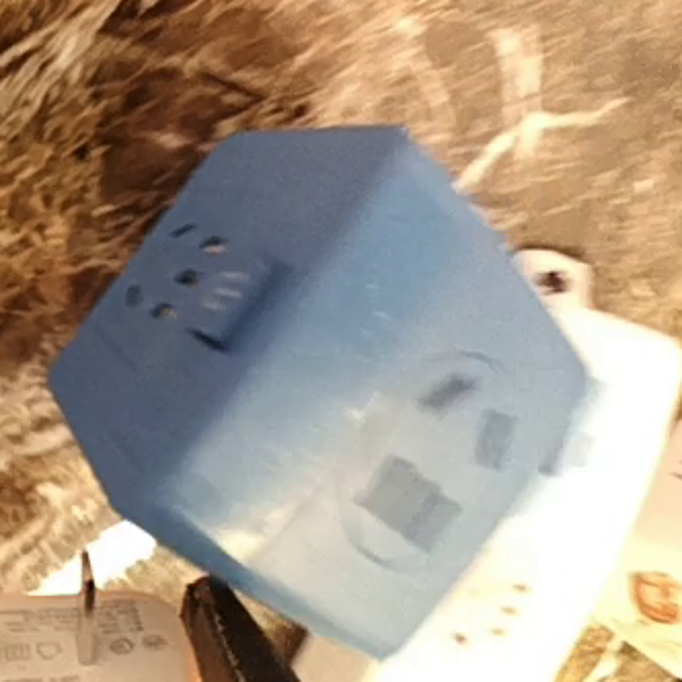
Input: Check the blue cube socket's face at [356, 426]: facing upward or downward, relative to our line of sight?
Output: Down
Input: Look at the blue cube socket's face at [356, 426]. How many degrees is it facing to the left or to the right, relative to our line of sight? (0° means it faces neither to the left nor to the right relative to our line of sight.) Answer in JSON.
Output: {"direction": "right", "degrees": 35}
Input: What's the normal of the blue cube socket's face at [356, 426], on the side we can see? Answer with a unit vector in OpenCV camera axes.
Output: (0.53, 0.23, -0.81)
